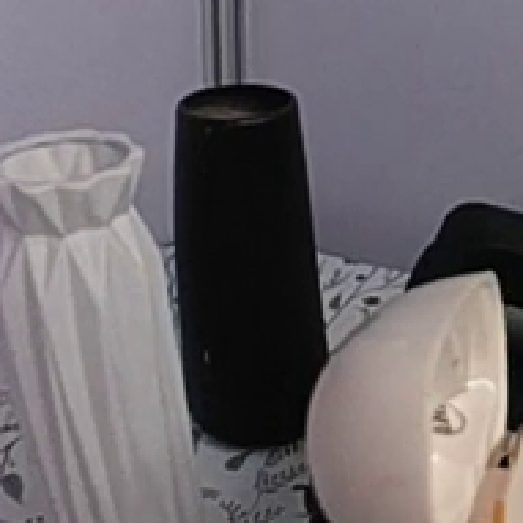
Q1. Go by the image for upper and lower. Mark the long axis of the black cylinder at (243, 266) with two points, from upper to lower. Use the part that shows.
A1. (243, 86) and (253, 446)

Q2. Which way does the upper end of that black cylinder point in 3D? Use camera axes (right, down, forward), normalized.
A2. (-0.01, -0.91, -0.41)

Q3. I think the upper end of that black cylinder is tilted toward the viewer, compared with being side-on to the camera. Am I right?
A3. Yes.

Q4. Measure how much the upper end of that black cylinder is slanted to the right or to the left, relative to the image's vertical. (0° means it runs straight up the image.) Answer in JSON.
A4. {"direction": "left", "degrees": 2}

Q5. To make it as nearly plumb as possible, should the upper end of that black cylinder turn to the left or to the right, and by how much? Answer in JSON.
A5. {"turn": "left", "degrees": 3}

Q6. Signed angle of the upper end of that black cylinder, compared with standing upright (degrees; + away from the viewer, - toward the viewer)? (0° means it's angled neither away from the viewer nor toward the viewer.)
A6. 2

